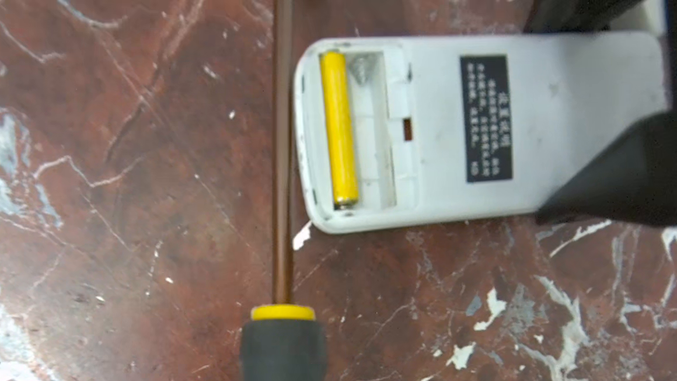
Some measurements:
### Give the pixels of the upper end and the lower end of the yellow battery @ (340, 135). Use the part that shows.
(332, 50) and (347, 207)

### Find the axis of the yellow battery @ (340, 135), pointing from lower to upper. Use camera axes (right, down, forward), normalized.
(-0.13, -0.97, 0.20)

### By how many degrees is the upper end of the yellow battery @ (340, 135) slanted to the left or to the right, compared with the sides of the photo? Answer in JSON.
{"direction": "left", "degrees": 5}

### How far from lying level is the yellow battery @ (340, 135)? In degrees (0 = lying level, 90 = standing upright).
4 degrees.

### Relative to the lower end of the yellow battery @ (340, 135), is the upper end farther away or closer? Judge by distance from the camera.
Farther away.

